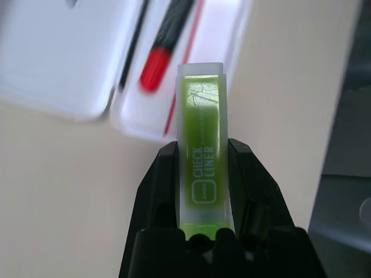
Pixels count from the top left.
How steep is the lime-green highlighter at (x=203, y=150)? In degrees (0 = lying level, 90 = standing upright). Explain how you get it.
Ends: lower (x=207, y=239); upper (x=200, y=63)
Axis, upper to lower (right, down, forward): x=0.04, y=1.00, z=0.00
Up: x=-0.16, y=-0.13, z=-0.98
Result: 7°.
